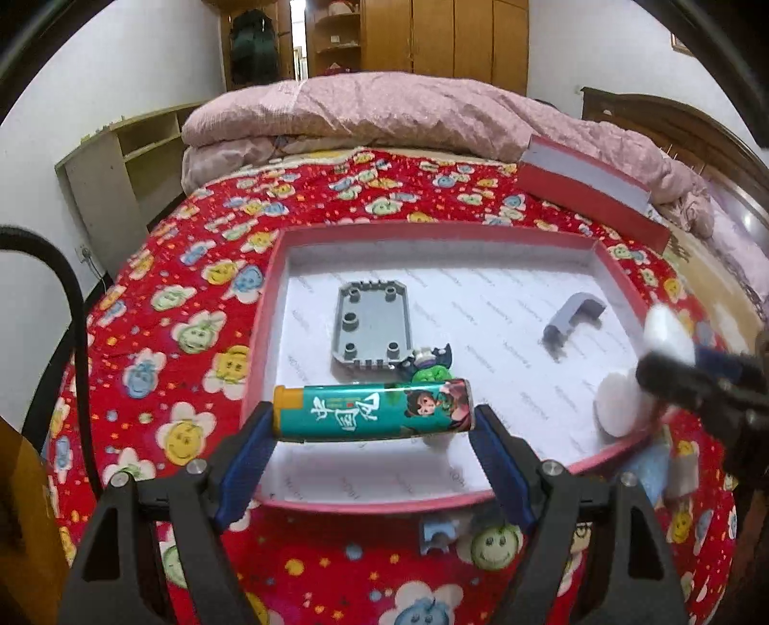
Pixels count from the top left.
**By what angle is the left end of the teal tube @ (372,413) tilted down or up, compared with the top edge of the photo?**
down by 3°

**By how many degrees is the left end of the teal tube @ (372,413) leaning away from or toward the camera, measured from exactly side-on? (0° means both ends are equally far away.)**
toward by 1°

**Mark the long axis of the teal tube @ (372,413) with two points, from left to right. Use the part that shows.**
(273,415) and (472,404)

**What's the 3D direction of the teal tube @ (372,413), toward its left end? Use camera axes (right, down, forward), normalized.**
(-1.00, 0.05, -0.08)

